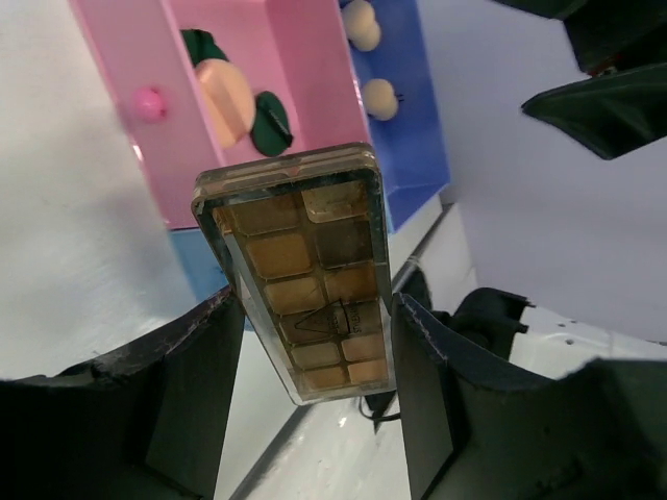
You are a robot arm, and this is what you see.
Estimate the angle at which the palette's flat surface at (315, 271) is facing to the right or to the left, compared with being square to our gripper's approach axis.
Right by 3 degrees.
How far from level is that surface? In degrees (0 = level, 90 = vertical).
63 degrees.
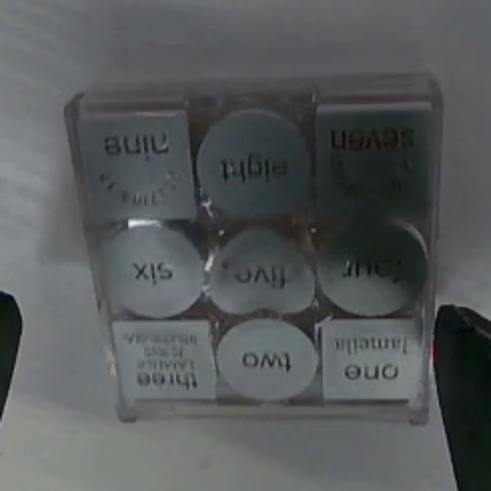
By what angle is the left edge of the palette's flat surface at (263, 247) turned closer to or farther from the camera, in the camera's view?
Farther by 6 degrees.
